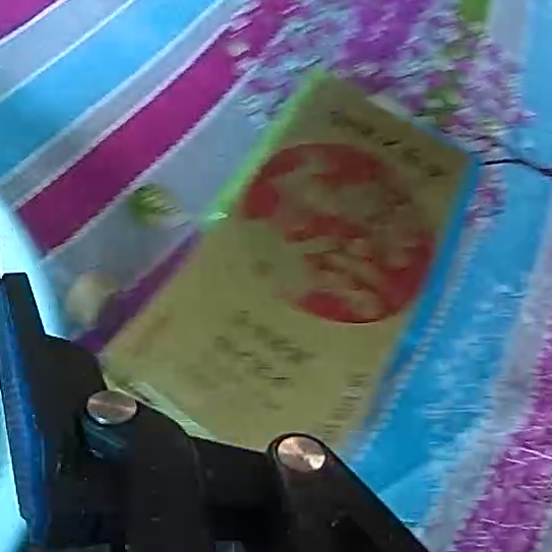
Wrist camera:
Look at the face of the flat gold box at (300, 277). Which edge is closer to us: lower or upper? the lower edge
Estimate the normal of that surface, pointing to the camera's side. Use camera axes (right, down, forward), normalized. x=0.26, y=-0.50, z=-0.83
